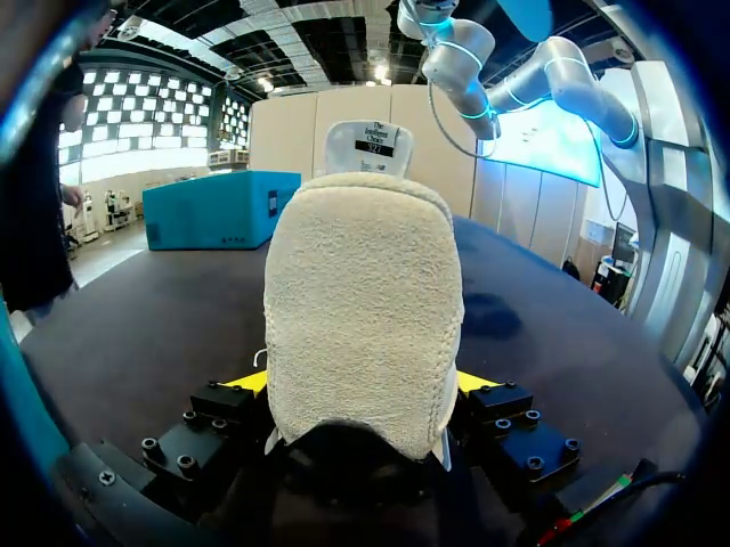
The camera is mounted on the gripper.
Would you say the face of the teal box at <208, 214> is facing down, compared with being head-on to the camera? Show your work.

Normal (right, down, forward): (0.03, 0.42, -0.91)
Result: yes

